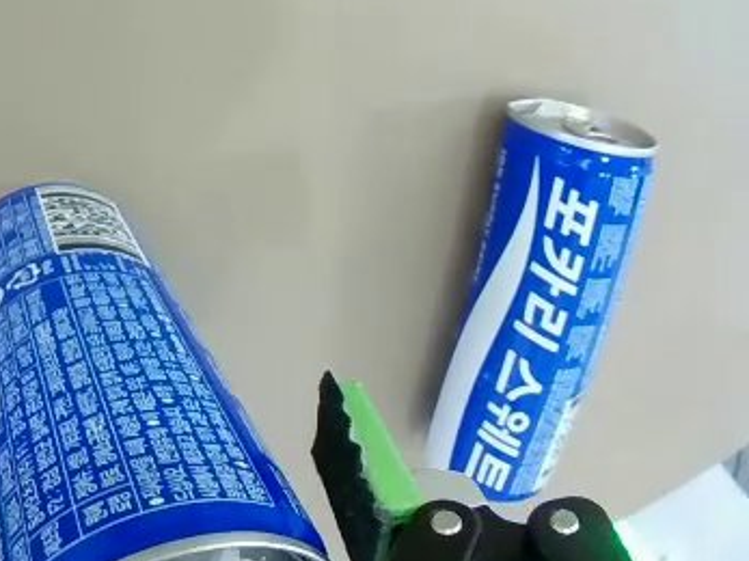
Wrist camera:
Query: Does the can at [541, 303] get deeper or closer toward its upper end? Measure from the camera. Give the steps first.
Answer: Ends: upper [586, 107]; lower [478, 494]
Axis, lower to upper (right, down, forward): (0.18, -0.90, -0.39)
Result: closer
